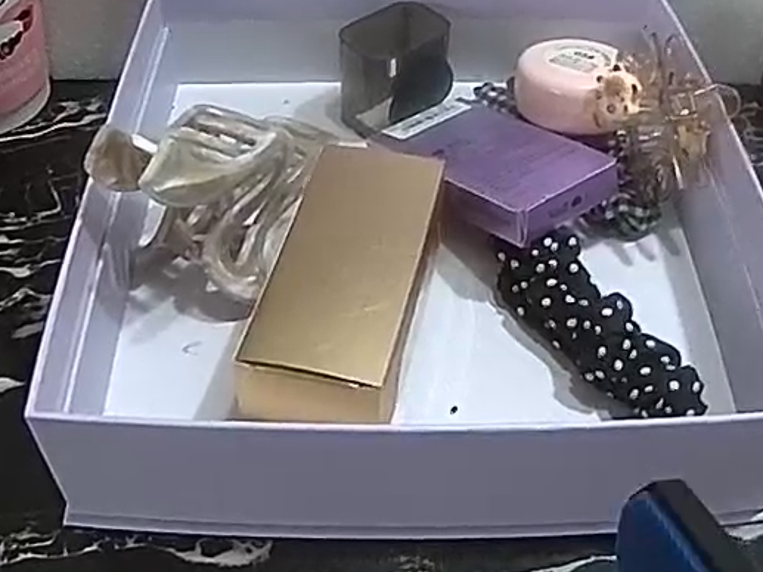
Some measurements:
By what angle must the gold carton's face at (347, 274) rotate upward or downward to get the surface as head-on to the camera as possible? turn it down by 42 degrees
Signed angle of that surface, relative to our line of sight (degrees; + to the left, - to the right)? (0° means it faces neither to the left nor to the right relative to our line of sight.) 0
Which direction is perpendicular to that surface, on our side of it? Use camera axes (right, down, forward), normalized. x=0.03, y=-0.65, z=-0.76
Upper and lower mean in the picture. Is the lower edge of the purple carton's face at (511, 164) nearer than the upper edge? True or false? true
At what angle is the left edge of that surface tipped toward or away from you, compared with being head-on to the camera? away by 6 degrees
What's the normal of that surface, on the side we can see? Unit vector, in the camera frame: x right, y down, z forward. x=-0.11, y=-0.81, z=-0.57
